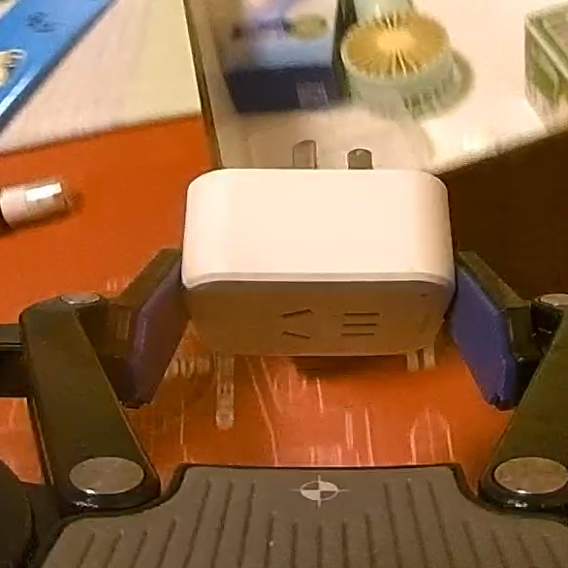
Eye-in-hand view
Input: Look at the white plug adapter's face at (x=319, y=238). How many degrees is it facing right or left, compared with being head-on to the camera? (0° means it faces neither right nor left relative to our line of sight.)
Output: left by 1°
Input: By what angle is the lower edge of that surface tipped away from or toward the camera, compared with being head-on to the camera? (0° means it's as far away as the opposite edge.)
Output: toward the camera by 25°
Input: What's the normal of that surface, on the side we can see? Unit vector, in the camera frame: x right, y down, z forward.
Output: (-0.06, -0.37, -0.93)
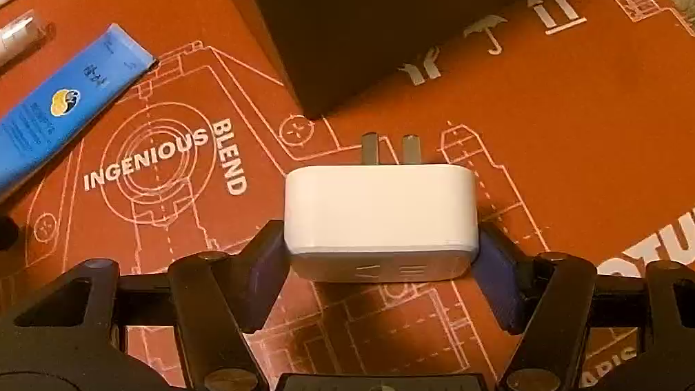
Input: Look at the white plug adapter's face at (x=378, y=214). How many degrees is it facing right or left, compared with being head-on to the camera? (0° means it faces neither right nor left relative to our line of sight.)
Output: left by 1°
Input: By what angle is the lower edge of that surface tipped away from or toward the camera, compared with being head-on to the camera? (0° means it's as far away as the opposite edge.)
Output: toward the camera by 19°
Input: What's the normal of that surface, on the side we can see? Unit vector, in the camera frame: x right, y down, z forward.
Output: (-0.06, -0.35, -0.93)
